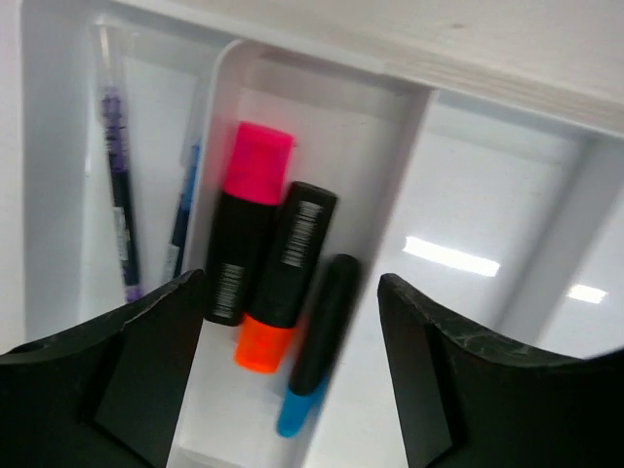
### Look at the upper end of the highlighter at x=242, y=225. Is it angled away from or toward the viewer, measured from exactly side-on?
toward

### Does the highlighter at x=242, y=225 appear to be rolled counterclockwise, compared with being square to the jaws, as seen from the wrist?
no

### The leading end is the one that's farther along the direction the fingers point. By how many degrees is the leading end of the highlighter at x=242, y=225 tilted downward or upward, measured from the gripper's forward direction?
up by 60°

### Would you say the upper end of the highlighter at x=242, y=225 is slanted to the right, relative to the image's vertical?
yes

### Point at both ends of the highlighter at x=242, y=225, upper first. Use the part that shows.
x=267, y=128 and x=219, y=323

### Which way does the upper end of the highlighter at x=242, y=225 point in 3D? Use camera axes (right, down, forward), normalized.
[0.28, -0.90, -0.33]

